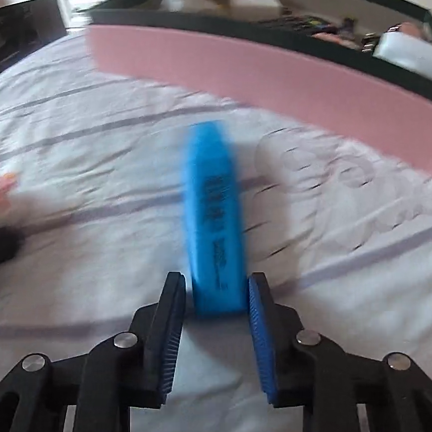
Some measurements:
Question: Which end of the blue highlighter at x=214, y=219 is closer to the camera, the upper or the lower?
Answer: lower

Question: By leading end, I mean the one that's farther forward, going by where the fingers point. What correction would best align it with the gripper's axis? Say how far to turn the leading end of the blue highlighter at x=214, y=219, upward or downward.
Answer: turn it 49° down

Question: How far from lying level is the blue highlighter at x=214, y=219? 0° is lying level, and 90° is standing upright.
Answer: 9°

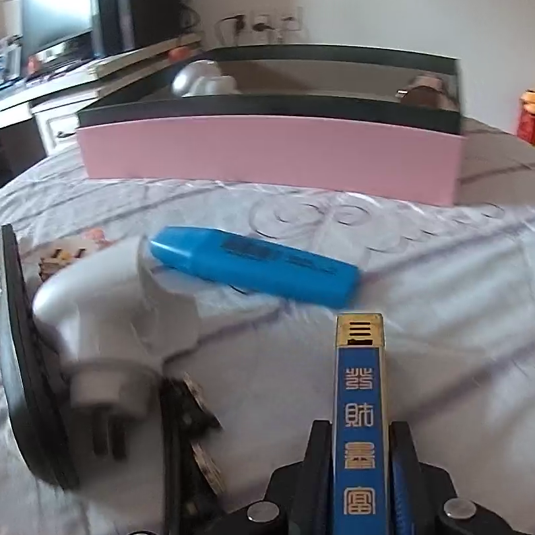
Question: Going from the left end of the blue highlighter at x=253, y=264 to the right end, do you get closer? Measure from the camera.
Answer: yes

